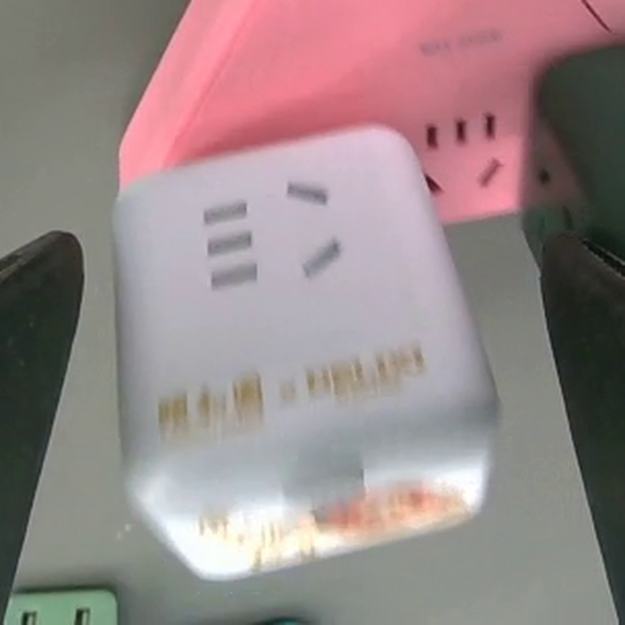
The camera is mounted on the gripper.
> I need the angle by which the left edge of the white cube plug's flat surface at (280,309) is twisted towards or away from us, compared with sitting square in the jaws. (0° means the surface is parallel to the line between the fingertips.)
5 degrees away from us
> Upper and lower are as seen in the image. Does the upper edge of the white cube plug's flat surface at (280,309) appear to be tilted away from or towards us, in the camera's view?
away from us
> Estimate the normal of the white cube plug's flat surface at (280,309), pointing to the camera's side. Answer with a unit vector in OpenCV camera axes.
[-0.09, -0.44, -0.89]
